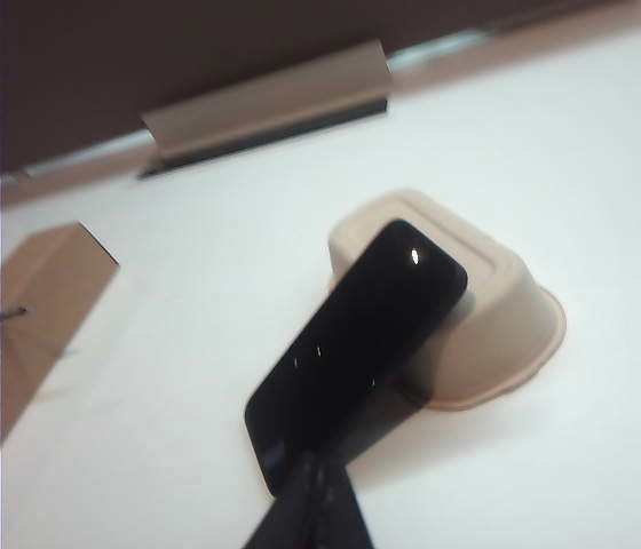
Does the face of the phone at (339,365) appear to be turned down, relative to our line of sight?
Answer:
No.
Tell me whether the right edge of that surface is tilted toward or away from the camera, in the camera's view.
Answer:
Toward.
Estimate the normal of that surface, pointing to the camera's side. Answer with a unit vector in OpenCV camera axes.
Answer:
x=-0.64, y=-0.43, z=-0.64
